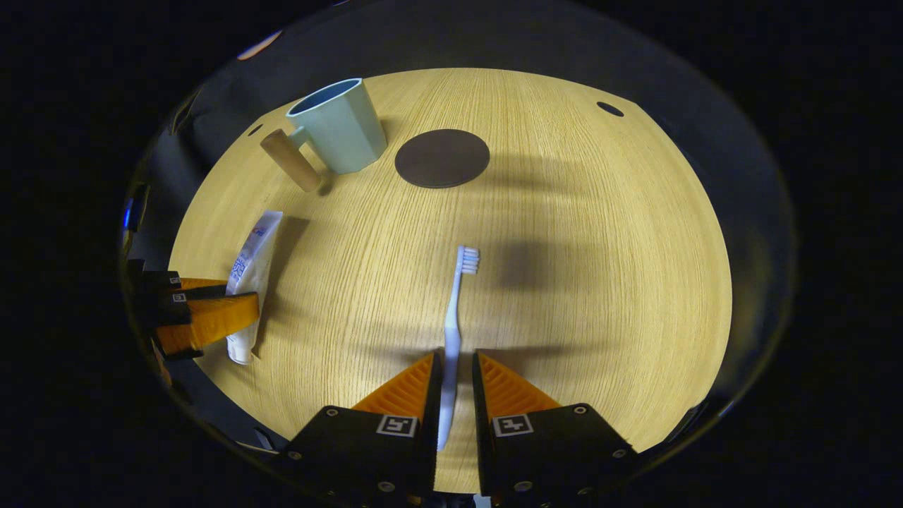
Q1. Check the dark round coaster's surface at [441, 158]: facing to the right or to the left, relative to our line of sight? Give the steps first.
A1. Normal (right, down, forward): (-0.08, -0.33, -0.94)
Result: left

